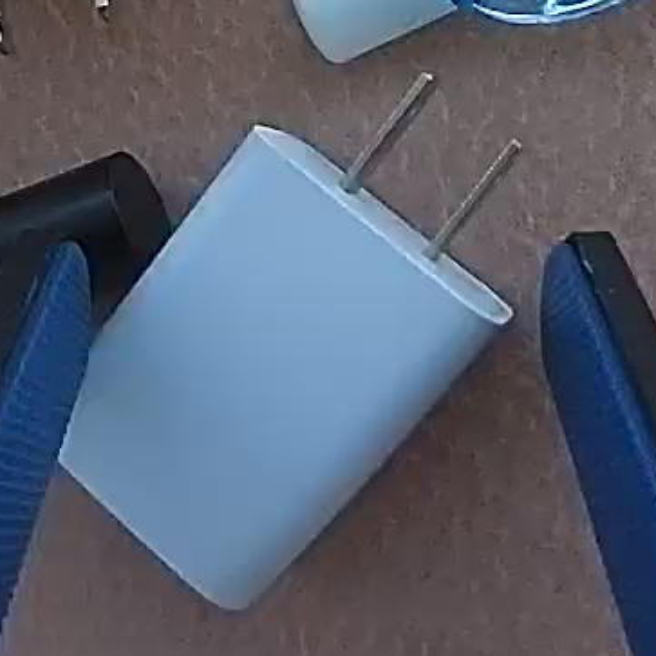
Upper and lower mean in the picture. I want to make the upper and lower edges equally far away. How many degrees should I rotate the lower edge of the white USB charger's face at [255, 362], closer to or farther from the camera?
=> Turn it closer to the camera by 6°.
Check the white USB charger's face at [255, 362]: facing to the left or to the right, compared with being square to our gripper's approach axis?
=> Left.
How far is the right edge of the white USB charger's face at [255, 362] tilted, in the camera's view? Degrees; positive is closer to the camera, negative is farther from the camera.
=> 17
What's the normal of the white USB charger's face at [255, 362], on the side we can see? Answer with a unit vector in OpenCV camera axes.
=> (-0.22, 0.07, -0.97)
